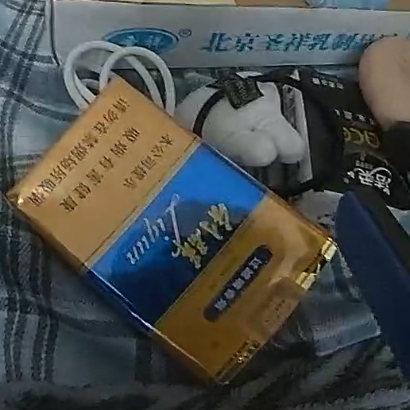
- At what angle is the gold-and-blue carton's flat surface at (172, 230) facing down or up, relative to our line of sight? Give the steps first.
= Normal (right, down, forward): (0.05, -0.14, -0.99)
Result: Up by 5 degrees.
